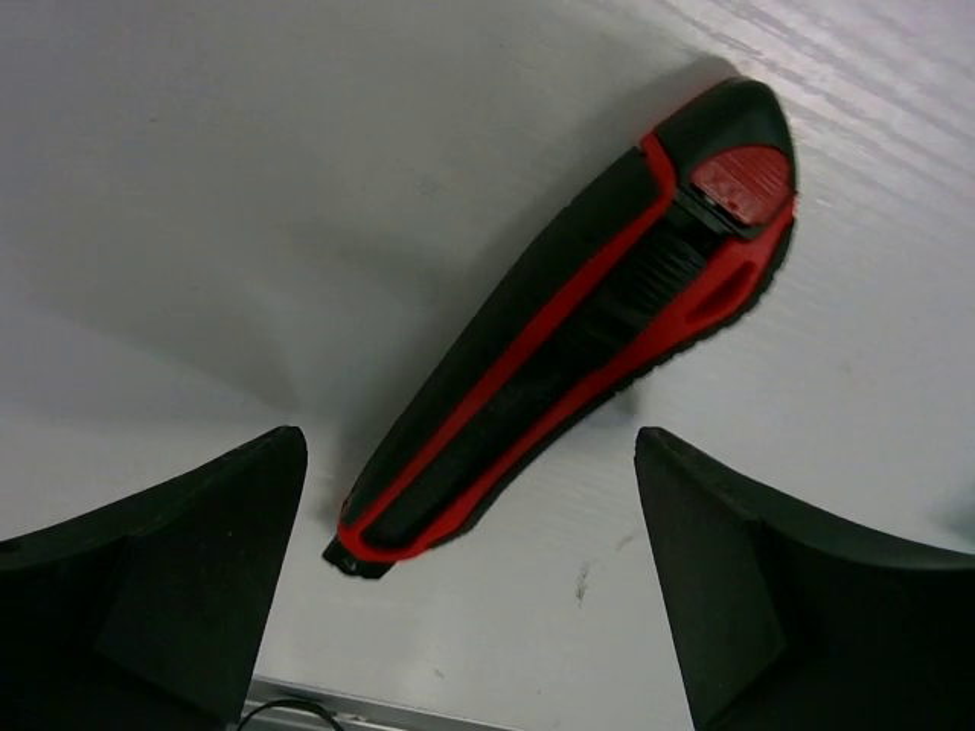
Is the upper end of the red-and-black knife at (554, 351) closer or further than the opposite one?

closer

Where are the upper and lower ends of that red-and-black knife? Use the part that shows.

(791, 108) and (338, 571)

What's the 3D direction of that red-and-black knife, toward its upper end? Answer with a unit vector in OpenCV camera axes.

x=0.58, y=-0.64, z=-0.51

